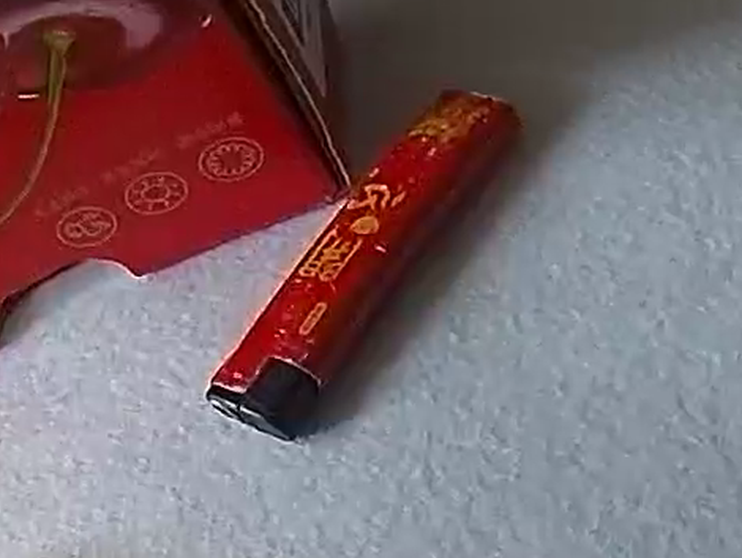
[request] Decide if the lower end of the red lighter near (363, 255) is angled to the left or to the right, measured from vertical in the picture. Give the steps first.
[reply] Ends: lower (245, 427); upper (494, 93)
Result: left
